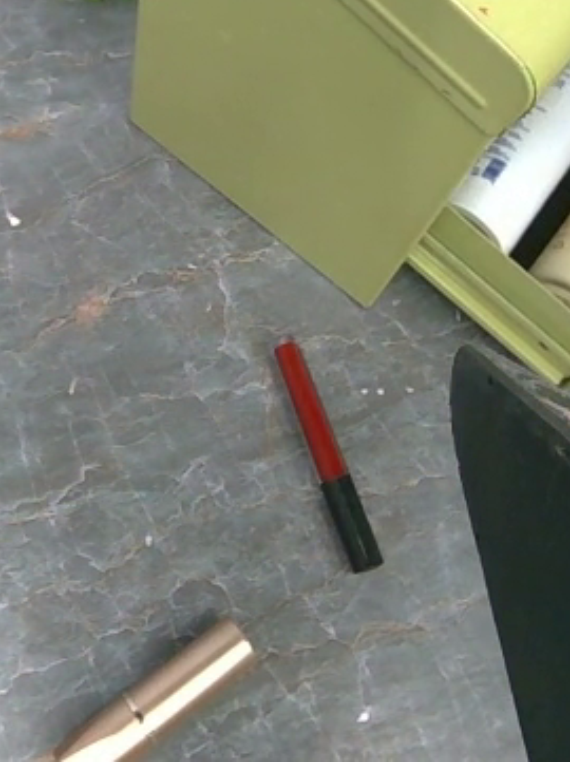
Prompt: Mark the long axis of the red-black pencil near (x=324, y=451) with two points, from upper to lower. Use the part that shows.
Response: (x=283, y=340) and (x=368, y=569)

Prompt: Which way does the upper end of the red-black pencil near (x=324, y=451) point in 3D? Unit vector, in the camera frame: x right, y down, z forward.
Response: (-0.33, -0.91, 0.24)

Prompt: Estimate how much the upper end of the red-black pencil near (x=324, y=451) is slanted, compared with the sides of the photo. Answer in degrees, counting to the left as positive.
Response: 20

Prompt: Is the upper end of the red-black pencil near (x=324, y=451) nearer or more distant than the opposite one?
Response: More distant.

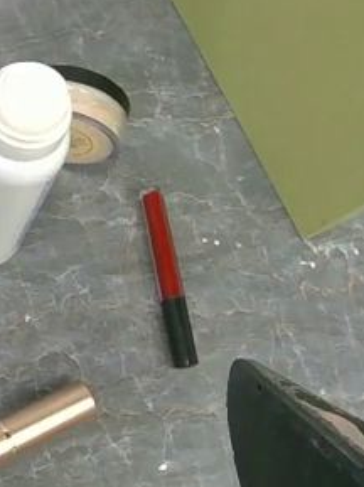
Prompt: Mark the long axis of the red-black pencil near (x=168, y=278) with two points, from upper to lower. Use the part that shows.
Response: (x=150, y=190) and (x=187, y=367)

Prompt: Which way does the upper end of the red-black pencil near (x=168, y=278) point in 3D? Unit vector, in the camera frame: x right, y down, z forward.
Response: (-0.21, -0.95, 0.23)

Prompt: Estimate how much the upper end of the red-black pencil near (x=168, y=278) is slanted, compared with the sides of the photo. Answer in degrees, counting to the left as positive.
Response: 12

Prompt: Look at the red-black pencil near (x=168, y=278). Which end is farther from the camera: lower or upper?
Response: Upper.

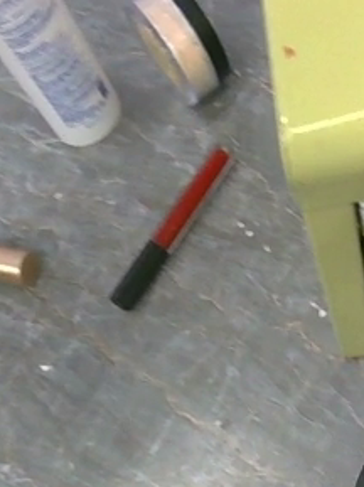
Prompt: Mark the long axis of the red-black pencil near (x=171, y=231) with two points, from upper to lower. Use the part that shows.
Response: (x=225, y=150) and (x=120, y=307)

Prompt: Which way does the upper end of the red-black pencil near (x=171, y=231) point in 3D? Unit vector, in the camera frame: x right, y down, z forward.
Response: (0.55, -0.80, 0.23)

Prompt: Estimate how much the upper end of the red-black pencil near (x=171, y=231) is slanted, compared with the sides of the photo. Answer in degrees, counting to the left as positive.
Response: -34

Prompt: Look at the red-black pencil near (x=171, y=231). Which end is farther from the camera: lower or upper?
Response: Upper.

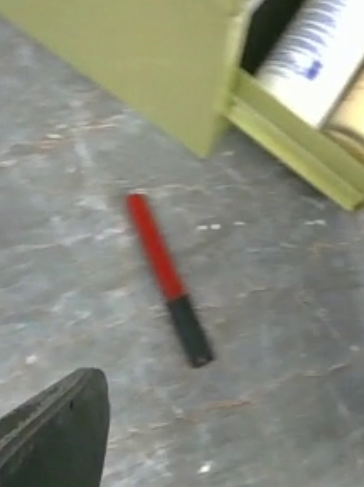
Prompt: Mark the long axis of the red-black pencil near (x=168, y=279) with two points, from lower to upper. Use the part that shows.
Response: (x=204, y=364) and (x=132, y=193)

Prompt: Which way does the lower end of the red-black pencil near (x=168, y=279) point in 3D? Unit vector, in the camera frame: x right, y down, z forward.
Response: (0.38, 0.90, -0.24)

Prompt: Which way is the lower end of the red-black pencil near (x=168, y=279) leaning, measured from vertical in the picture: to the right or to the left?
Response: Right.

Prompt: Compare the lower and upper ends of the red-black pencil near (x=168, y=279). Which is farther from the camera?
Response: Upper.

